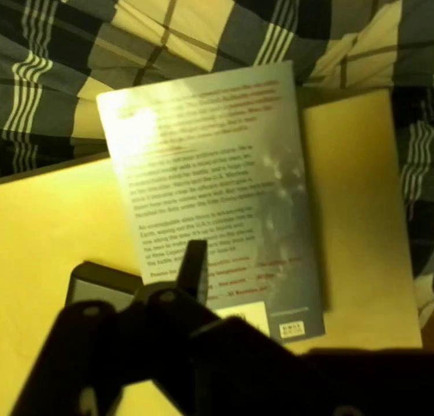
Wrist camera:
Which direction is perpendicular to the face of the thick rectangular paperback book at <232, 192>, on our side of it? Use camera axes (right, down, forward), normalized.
x=0.01, y=0.29, z=-0.96
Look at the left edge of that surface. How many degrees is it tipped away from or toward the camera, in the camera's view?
3° toward
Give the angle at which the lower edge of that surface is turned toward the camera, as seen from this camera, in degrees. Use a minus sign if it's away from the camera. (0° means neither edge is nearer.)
-15
